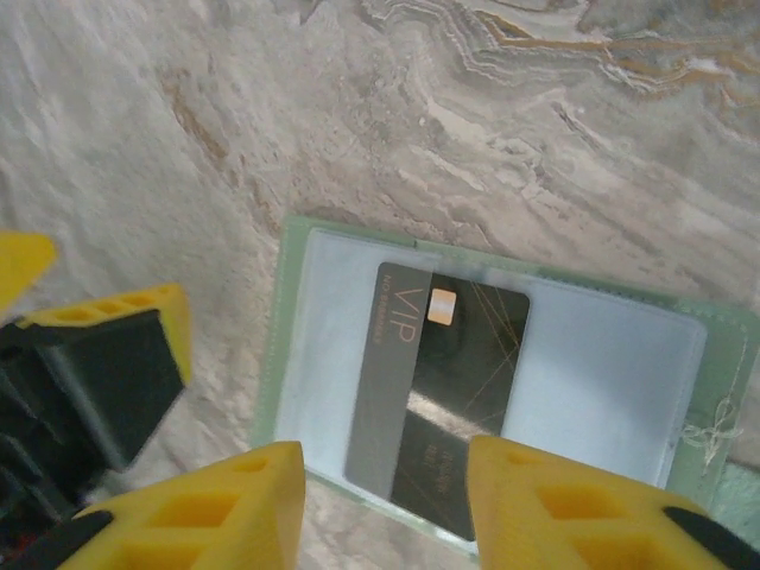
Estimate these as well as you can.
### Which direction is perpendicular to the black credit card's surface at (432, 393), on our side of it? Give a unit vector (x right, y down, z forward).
(-0.50, 0.03, -0.87)

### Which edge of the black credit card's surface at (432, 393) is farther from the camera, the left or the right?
left

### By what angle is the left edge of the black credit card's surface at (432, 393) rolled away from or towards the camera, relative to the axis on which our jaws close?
away by 29 degrees

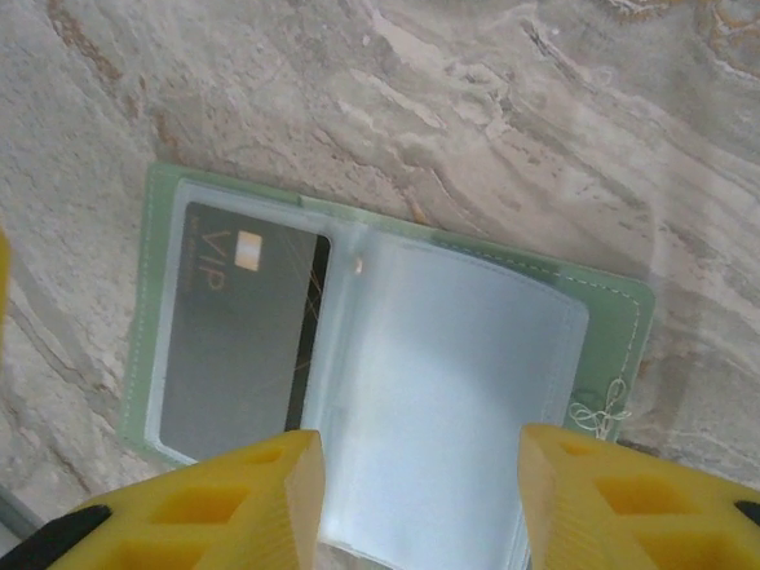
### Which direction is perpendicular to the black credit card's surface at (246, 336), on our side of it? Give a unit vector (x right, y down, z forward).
(-0.41, 0.15, -0.90)

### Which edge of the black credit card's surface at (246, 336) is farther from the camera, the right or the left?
left

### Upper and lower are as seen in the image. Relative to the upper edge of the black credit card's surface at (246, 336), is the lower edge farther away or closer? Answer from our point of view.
farther away

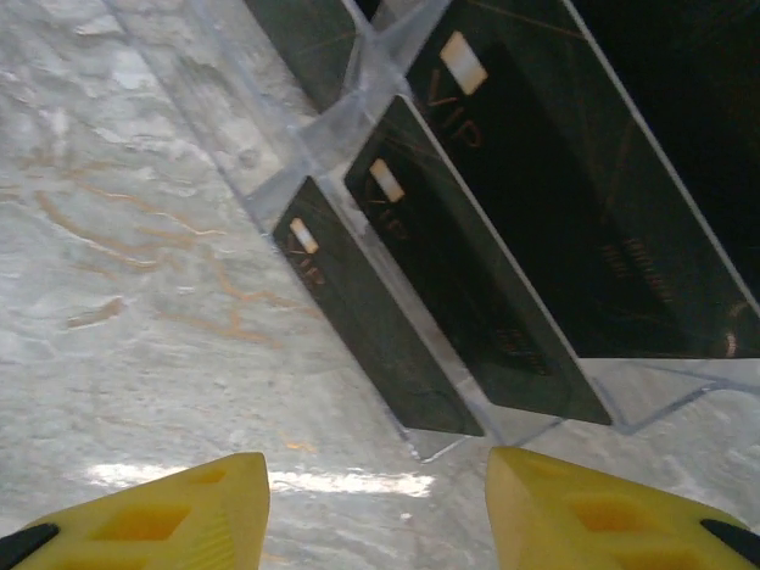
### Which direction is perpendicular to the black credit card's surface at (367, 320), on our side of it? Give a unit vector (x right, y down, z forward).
(-0.70, 0.52, -0.50)

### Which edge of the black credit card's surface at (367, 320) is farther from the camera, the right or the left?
left

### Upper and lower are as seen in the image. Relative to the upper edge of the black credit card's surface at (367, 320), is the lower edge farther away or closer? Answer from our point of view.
farther away

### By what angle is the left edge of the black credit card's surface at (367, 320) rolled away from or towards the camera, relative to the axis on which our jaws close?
away by 46 degrees

